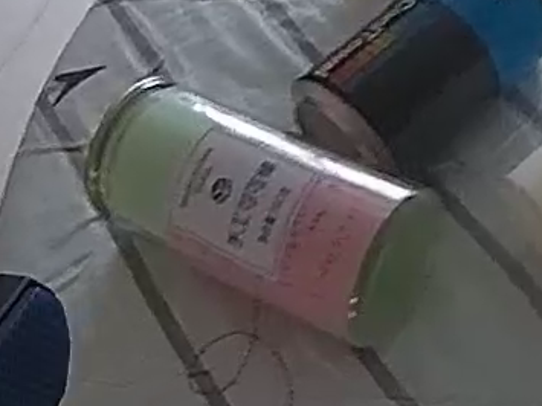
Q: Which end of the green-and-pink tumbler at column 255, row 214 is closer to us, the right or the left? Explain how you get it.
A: Ends: right column 419, row 290; left column 94, row 132
Axis, left to right (right, down, forward): [0.81, 0.38, -0.44]
Result: Right.
